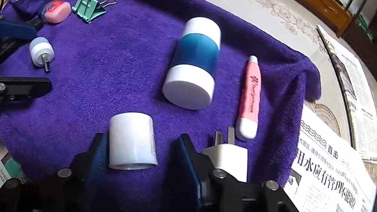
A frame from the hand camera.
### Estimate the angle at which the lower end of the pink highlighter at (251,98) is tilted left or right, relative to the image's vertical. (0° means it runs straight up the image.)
6° left

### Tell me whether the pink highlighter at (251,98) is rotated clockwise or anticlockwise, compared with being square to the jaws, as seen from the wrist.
Clockwise

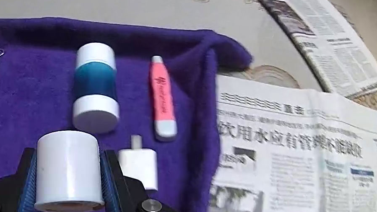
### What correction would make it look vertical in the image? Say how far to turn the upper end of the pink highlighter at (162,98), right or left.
Turn it 8° right

